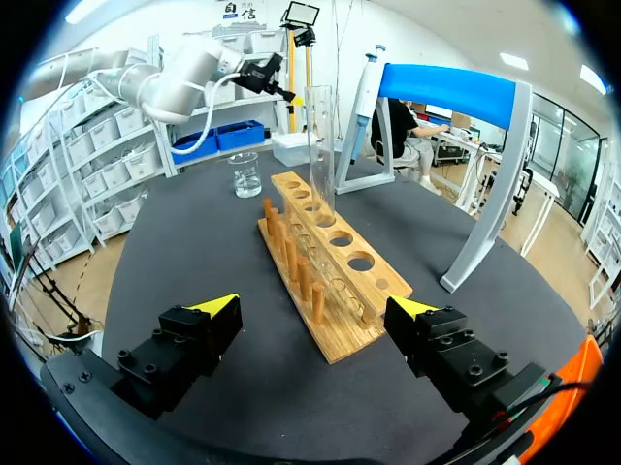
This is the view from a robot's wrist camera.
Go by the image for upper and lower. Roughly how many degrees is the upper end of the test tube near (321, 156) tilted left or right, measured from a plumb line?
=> Left by 1°
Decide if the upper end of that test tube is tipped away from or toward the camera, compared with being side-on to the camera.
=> Toward
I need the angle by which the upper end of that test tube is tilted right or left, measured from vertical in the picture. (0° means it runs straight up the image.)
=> Left by 2°
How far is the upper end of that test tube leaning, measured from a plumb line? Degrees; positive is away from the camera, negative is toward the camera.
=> -1
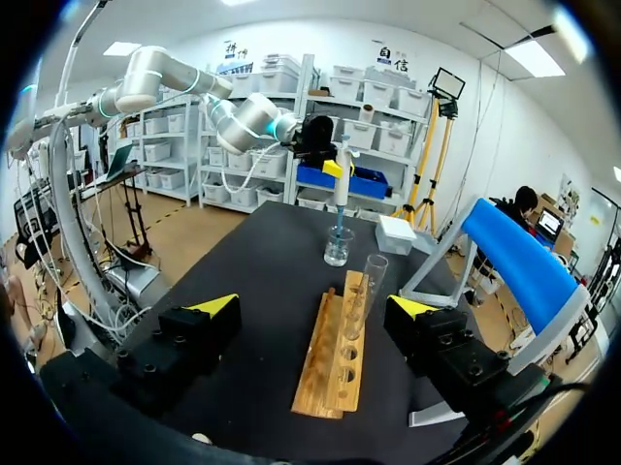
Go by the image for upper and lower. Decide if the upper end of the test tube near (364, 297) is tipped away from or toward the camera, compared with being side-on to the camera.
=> Toward
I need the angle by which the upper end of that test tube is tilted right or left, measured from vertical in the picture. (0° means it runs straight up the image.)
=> Right by 21°
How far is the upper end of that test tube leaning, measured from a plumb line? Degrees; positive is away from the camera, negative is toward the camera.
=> -2
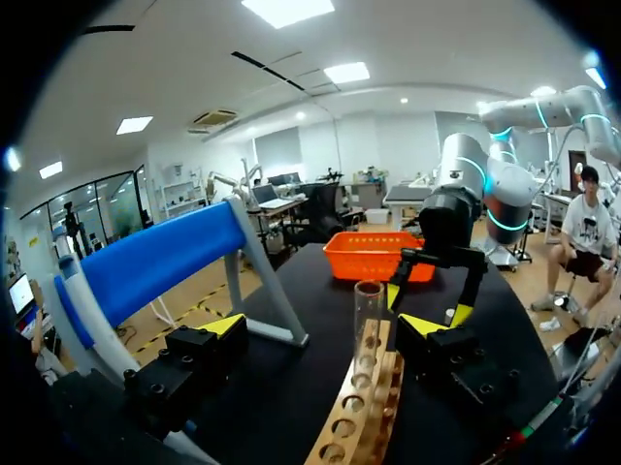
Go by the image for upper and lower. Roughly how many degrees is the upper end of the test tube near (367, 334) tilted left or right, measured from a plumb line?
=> Right by 1°
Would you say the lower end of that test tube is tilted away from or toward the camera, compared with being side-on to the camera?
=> Away
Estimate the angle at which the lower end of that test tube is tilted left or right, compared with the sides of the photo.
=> Left by 4°
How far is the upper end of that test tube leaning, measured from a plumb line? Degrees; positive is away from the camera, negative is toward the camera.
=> -2
